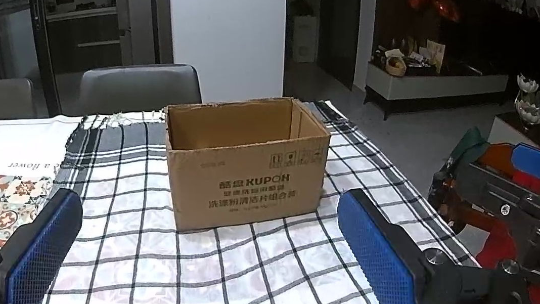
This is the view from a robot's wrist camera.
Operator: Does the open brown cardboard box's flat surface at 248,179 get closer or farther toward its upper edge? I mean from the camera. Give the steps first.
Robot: Normal (right, down, forward): x=0.29, y=0.54, z=-0.79
Result: closer
